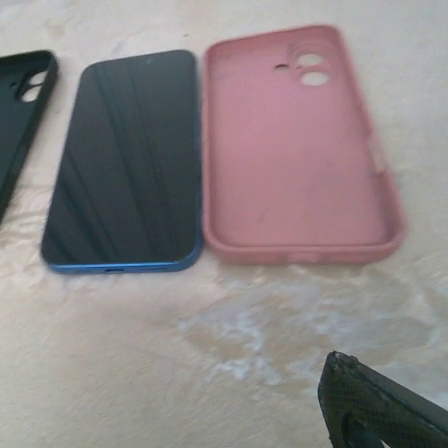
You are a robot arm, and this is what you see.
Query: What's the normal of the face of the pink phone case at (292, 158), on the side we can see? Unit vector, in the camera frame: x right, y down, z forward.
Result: [0.00, -0.59, -0.81]
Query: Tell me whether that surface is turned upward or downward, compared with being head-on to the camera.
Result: Up
